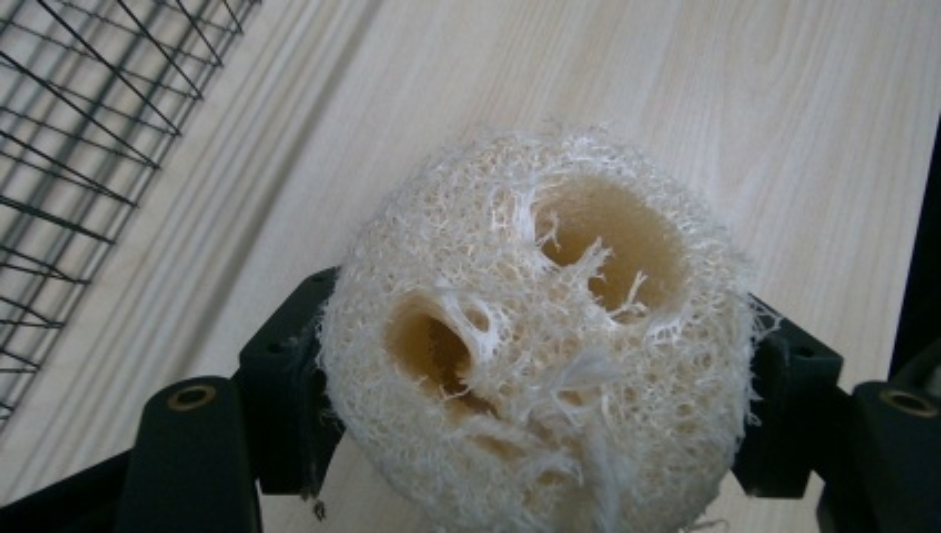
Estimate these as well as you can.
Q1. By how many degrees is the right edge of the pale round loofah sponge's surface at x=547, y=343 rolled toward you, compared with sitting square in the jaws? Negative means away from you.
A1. 1

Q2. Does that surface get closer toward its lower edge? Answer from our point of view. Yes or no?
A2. Yes.

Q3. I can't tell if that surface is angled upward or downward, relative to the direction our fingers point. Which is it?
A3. Upward.

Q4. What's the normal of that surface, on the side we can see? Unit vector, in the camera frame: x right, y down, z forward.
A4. x=-0.01, y=-0.38, z=-0.93

